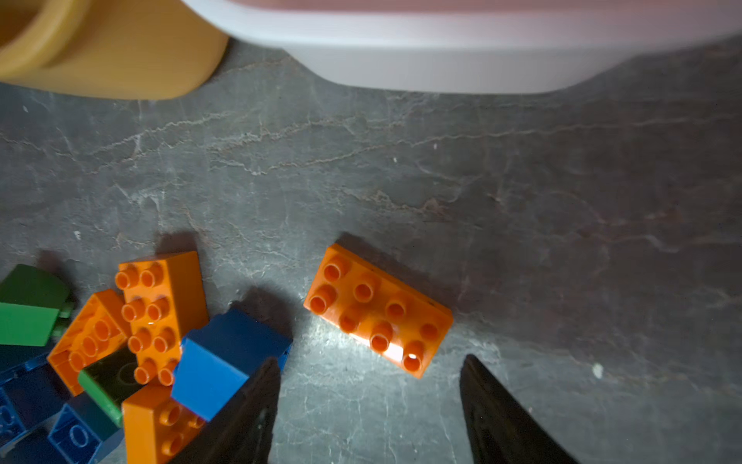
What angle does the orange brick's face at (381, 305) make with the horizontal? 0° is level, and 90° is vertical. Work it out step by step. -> Normal (right, down, forward): (-0.15, 0.02, -0.99)
Up: (-0.20, 0.15, -0.97)
Result: 8 degrees
